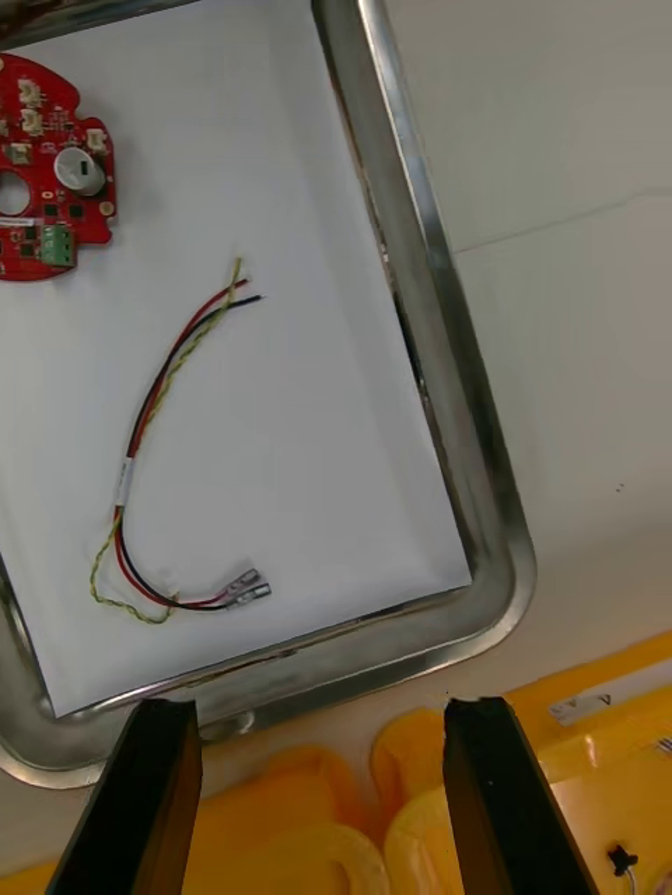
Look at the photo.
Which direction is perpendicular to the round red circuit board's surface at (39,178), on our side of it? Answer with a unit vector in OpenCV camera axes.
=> x=0.12, y=0.22, z=-0.97
